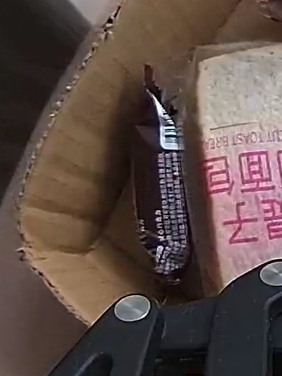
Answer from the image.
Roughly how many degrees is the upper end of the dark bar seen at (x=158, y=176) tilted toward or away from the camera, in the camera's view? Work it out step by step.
Ends: upper (x=154, y=66); lower (x=173, y=285)
Axis, lower to upper (right, down, forward): (-0.06, -1.00, 0.07)
Result: 6° away

